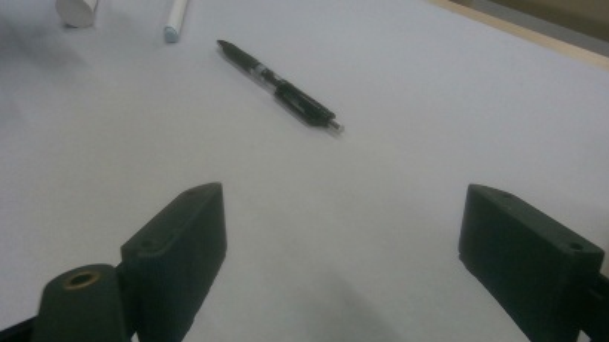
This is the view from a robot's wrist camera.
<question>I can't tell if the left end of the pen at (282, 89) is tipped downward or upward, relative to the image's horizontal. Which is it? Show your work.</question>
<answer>Ends: left (217, 41); right (340, 132)
Result: up</answer>
